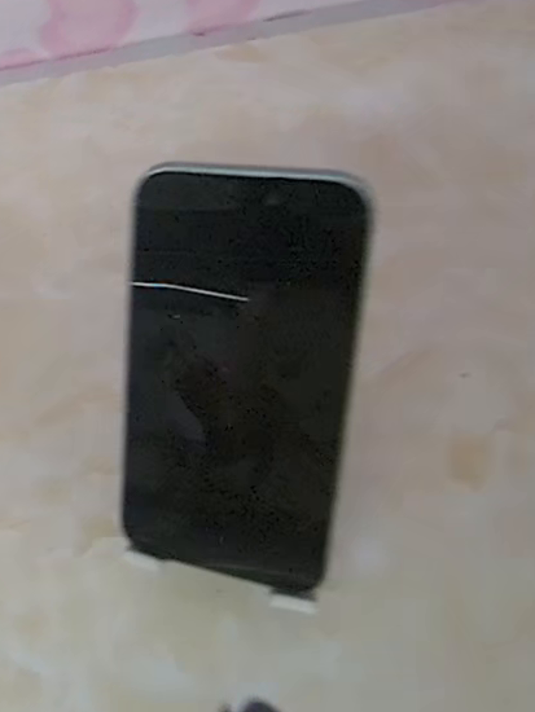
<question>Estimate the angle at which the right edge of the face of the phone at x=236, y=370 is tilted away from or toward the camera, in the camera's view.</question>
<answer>Toward by 7°.</answer>
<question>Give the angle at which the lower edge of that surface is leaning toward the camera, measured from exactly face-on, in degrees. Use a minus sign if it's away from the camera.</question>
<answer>-27</answer>
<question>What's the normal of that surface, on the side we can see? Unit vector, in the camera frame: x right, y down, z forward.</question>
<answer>x=-0.08, y=0.44, z=-0.90</answer>
